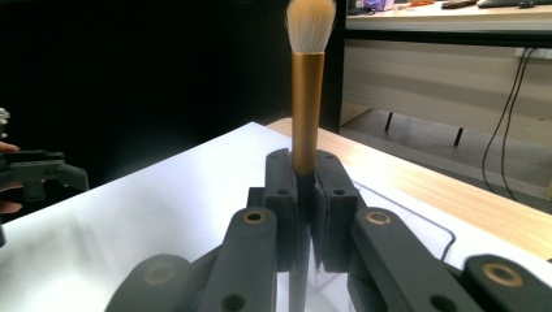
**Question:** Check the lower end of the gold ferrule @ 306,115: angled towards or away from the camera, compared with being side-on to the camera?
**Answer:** away

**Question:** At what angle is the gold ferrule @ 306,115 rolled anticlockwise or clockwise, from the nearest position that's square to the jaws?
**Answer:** 0°

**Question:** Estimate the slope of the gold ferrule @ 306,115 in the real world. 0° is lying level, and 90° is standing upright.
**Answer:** 82°

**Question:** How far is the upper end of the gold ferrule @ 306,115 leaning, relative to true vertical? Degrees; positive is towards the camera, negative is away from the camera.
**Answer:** -4

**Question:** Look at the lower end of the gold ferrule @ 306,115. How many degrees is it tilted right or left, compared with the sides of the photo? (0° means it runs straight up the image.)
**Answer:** left by 3°

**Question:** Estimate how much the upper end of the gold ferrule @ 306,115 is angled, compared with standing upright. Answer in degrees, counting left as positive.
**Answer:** -7

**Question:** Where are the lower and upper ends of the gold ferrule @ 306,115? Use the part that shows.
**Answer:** 302,175 and 309,52

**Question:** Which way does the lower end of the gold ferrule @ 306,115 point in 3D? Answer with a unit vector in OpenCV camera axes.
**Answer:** x=0.00, y=0.88, z=0.47

